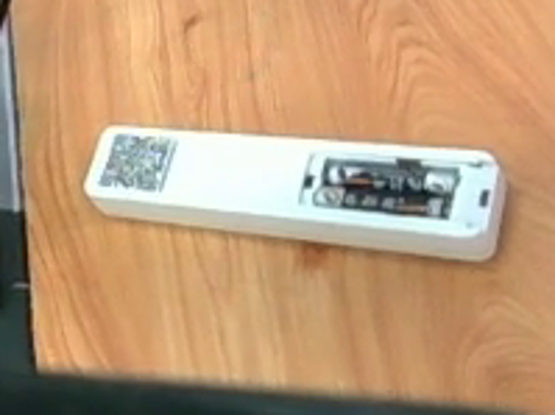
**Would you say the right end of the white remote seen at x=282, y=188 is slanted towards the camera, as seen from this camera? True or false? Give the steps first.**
Ends: right x=502, y=214; left x=88, y=166
Axis, left to right (right, down, forward): x=0.93, y=0.10, z=-0.34
Result: true

